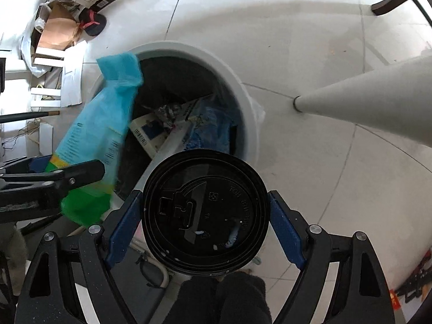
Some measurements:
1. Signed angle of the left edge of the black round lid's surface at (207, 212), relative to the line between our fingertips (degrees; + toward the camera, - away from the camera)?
0
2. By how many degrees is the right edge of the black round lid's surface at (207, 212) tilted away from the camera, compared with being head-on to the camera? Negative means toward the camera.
2
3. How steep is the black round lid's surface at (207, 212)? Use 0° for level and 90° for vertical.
27°.
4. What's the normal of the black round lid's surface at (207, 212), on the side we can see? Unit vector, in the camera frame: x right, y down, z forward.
(0.07, -0.17, -0.98)
